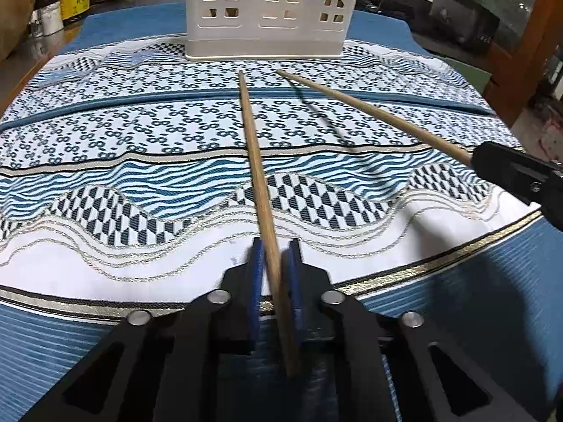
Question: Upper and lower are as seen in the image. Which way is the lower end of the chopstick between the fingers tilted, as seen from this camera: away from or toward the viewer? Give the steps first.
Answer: Ends: lower (295, 376); upper (240, 70)
Axis, upper to lower (right, down, forward): [0.19, 0.85, -0.50]
Result: Toward the viewer.

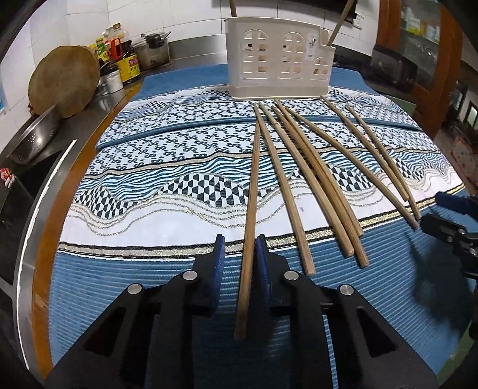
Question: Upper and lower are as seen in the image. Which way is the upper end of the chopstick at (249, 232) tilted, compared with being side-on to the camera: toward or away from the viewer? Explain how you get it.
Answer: Ends: upper (258, 121); lower (238, 340)
Axis, lower to upper (right, down, forward): [0.11, -0.79, 0.61]
Result: Away from the viewer.

